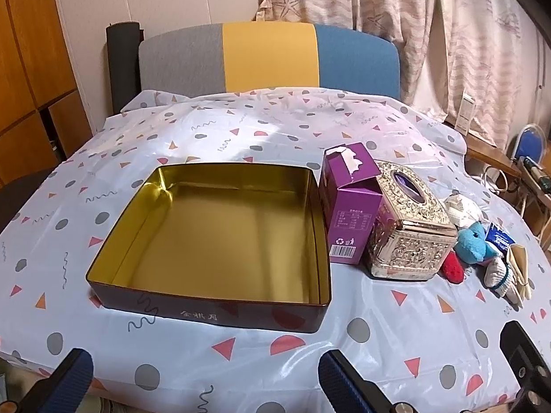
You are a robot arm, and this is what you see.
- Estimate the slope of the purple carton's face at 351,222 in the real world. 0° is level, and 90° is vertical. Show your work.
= Normal (right, down, forward): (0.01, 0.57, -0.82)
Up: (0.04, -0.81, -0.59)
Result: 89 degrees
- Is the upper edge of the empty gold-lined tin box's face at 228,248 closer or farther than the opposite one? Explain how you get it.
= Normal (right, down, forward): (0.05, -0.81, -0.59)
Result: farther
